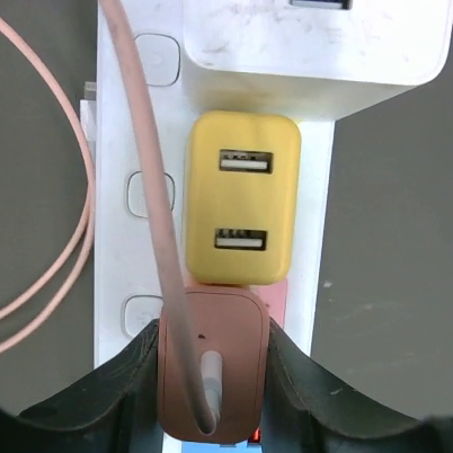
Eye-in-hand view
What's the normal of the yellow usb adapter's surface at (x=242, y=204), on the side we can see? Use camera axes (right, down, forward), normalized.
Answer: x=0.01, y=0.11, z=-0.99
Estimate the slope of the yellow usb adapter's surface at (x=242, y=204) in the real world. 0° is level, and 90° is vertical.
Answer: 5 degrees.
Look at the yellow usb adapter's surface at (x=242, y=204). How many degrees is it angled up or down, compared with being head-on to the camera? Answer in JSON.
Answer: {"direction": "down", "degrees": 3}
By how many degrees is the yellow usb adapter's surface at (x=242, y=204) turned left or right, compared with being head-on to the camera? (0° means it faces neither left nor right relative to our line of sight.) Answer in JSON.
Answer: {"direction": "right", "degrees": 3}
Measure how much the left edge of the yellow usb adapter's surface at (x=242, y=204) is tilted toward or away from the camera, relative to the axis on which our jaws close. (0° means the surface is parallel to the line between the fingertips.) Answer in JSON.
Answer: {"direction": "away", "degrees": 1}
